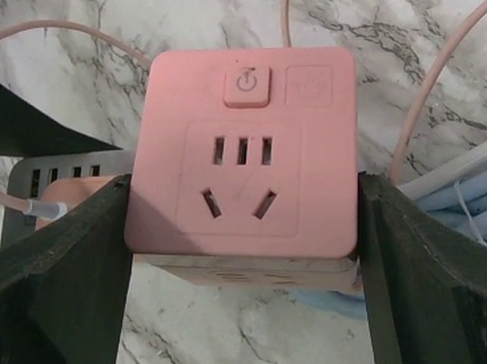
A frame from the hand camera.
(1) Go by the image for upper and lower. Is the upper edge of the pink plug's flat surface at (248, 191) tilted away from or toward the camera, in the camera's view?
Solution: Away from the camera.
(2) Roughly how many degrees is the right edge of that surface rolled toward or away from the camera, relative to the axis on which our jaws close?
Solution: Toward the camera by 5°.
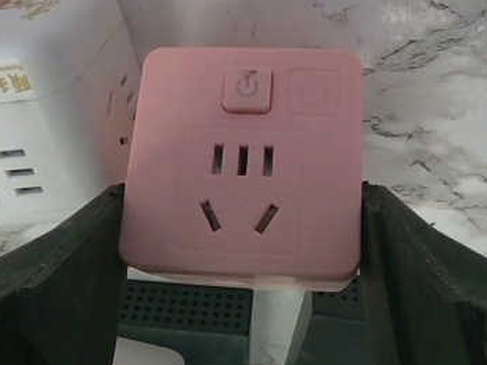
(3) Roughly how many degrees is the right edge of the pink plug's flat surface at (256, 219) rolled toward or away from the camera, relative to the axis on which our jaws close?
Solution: Toward the camera by 1°.
